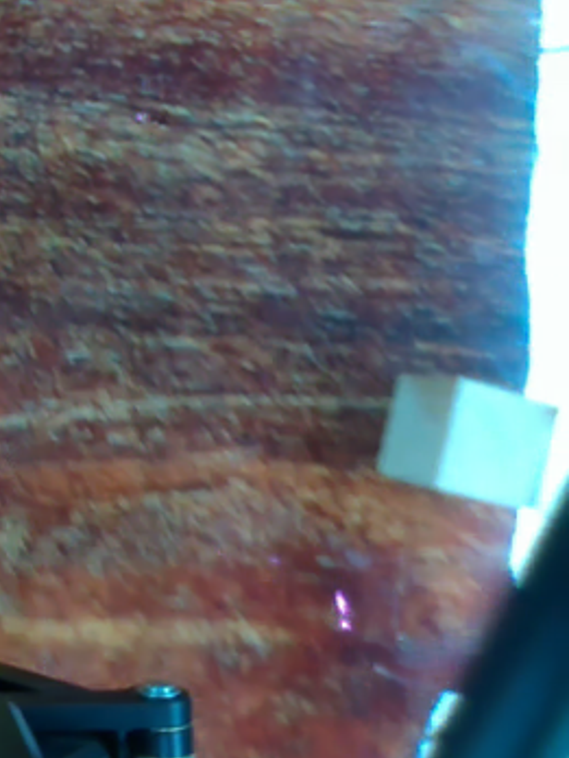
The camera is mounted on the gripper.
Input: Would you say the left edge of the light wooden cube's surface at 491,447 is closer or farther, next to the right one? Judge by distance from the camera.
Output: closer
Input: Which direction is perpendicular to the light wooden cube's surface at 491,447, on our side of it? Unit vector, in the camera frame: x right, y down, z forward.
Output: x=0.39, y=0.05, z=-0.92
